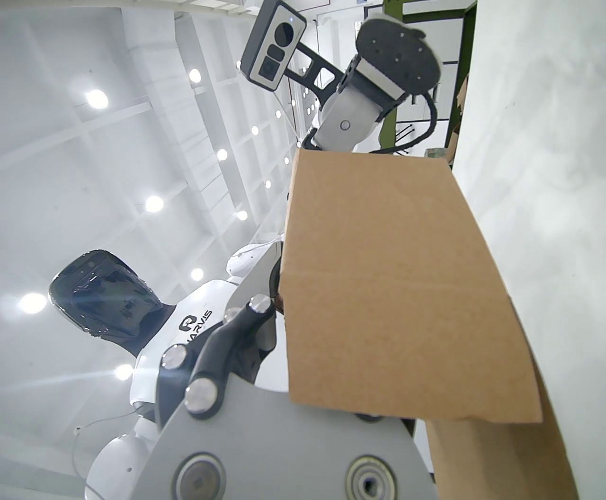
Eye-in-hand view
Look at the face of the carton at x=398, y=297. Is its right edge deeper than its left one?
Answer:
yes
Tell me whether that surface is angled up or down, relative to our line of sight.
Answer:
up
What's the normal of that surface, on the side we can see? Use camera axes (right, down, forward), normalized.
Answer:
[0.08, -0.56, -0.83]
